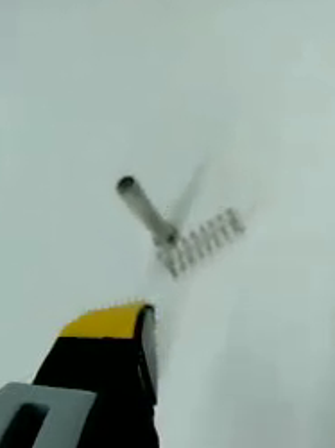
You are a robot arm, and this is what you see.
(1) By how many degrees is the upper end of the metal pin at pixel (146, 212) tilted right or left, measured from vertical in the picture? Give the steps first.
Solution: Ends: upper (120, 179); lower (173, 243)
Result: 40° left.
